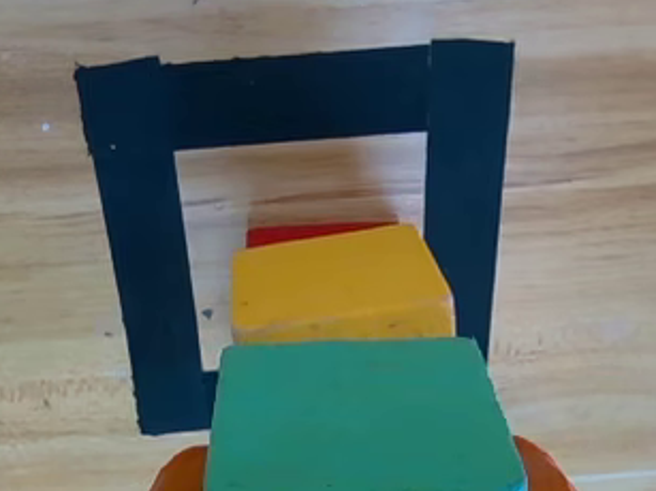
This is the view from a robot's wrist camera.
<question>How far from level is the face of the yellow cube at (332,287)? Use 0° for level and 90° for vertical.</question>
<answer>89°</answer>
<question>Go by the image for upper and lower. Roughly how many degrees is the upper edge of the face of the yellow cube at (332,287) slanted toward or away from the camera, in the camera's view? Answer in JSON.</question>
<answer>{"direction": "away", "degrees": 64}</answer>
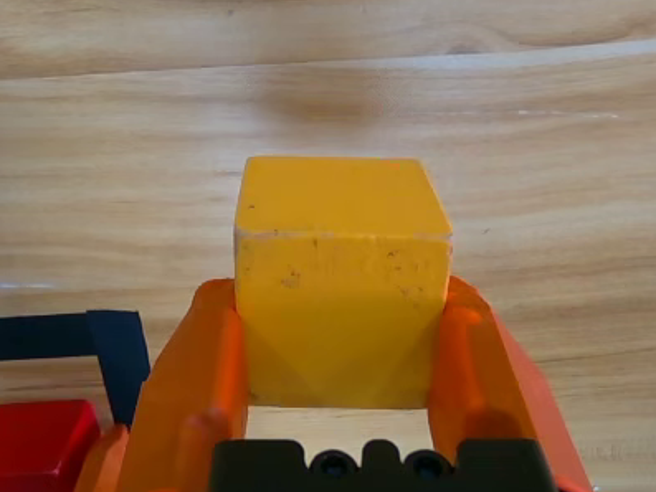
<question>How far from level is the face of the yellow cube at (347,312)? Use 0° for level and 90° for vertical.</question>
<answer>1°</answer>
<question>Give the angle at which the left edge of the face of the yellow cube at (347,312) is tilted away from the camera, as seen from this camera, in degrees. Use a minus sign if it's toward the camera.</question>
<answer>-3</answer>
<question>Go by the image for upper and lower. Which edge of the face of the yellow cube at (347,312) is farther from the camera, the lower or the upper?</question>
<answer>the lower edge</answer>
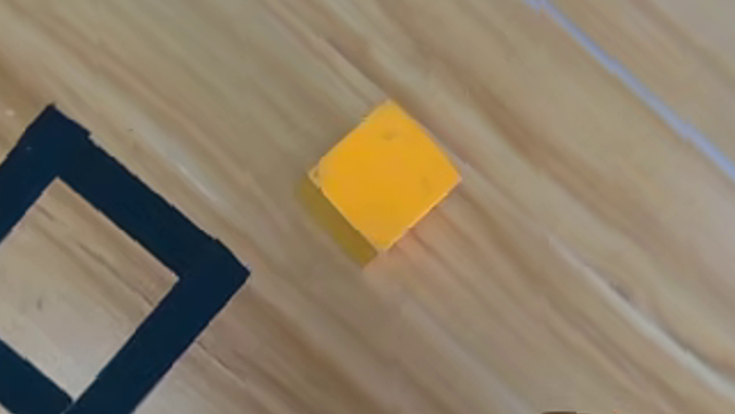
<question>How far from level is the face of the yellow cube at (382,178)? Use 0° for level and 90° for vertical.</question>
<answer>2°</answer>
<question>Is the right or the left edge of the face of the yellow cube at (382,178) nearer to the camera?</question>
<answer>the left edge</answer>
